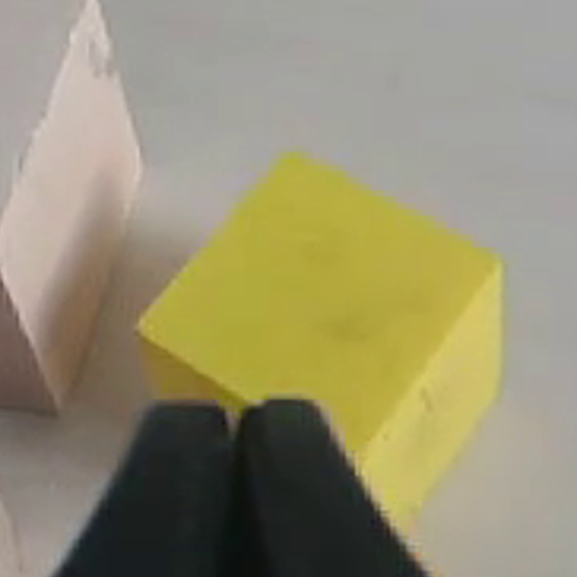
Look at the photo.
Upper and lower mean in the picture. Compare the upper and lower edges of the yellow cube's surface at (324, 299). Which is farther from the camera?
the upper edge
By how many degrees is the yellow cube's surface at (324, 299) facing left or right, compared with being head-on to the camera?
left by 4°
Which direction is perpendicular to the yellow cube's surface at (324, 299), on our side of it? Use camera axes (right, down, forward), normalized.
[-0.08, -0.53, -0.85]
